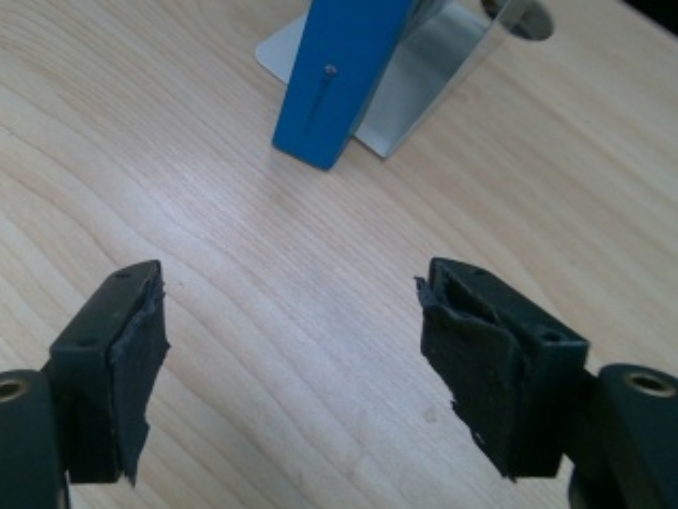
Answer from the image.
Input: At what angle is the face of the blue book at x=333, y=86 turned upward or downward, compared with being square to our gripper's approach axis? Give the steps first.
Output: Normal (right, down, forward): (-0.26, 0.80, -0.54)
Fingers: (-0.17, -0.30, 0.94)
Result: down by 41 deg
